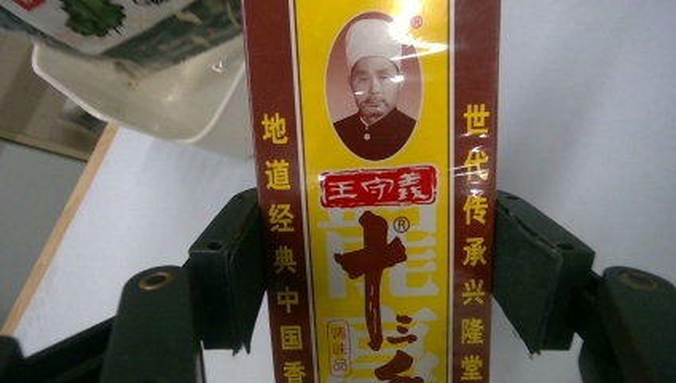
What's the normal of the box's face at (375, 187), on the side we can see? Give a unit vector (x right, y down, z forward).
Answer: (-0.02, 0.17, -0.99)
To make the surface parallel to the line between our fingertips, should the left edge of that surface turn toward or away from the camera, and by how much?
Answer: turn it 1° toward the camera
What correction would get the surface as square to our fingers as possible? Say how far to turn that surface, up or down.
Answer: turn it 8° down
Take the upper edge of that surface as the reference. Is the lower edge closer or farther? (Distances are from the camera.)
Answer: farther
